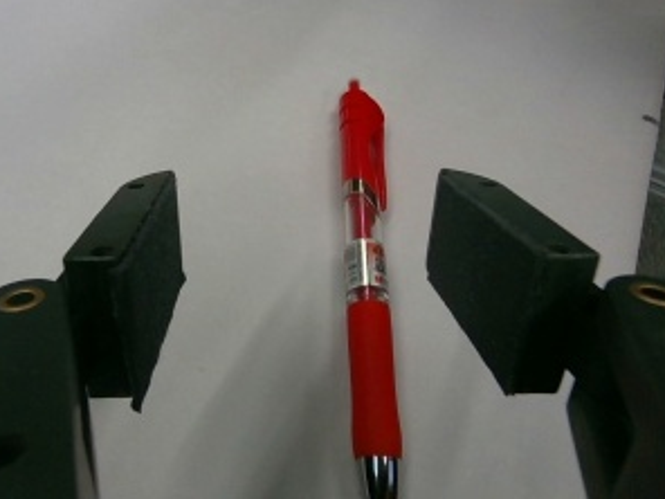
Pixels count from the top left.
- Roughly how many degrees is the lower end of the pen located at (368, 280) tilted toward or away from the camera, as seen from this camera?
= 33 deg toward the camera
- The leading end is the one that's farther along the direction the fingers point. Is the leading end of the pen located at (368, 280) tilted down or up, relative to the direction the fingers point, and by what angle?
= 39 deg up
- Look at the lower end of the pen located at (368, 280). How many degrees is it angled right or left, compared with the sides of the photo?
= 3 deg right
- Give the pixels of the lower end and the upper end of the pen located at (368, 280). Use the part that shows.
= (378, 498) and (359, 81)
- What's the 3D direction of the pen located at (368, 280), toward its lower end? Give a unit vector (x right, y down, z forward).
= [0.00, 0.85, -0.53]
